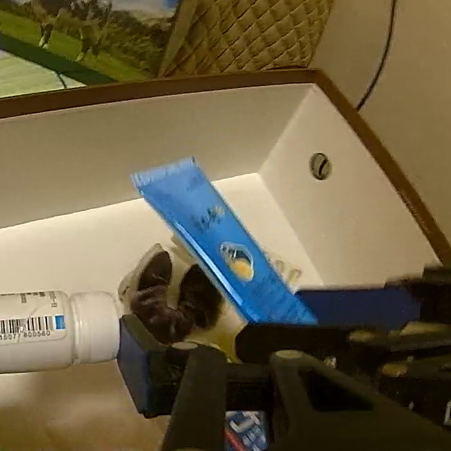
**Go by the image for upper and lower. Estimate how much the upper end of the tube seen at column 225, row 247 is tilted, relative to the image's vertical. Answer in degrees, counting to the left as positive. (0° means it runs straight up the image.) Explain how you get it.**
Ends: upper column 149, row 158; lower column 297, row 339
Result: 39

